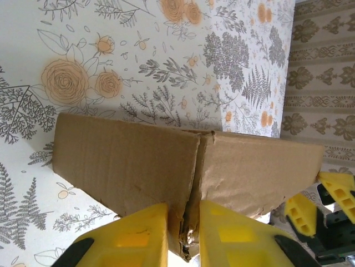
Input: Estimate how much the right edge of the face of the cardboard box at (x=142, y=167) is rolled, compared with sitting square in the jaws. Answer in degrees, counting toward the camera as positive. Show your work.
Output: Normal (right, down, forward): (-0.68, -0.03, -0.74)
Line between the fingertips: (1.00, -0.02, -0.02)
Result: 41
